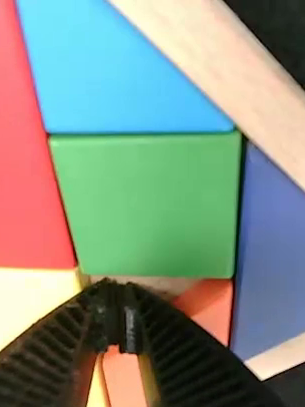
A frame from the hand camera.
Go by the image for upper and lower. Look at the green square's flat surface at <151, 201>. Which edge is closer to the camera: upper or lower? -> the upper edge
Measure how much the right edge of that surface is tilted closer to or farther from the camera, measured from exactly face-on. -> 6 degrees closer to the camera
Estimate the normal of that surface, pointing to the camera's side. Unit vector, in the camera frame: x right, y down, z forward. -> x=-0.08, y=0.58, z=-0.81
